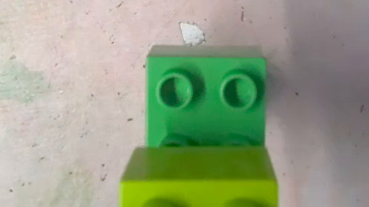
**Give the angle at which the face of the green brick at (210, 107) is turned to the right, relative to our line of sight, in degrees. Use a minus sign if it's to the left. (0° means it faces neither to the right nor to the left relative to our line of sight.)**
-1

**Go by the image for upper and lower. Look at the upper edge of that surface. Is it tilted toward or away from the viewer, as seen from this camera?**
Toward

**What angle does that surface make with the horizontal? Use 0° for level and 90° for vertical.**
7°

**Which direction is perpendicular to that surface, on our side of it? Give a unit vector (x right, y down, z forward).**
(-0.08, 0.17, -0.98)

